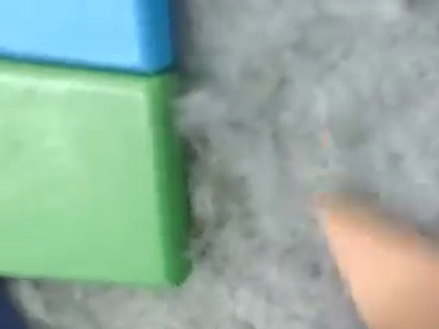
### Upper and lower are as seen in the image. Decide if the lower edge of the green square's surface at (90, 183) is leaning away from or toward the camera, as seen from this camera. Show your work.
Normal (right, down, forward): (-0.30, 0.29, -0.91)
Result: away from the camera

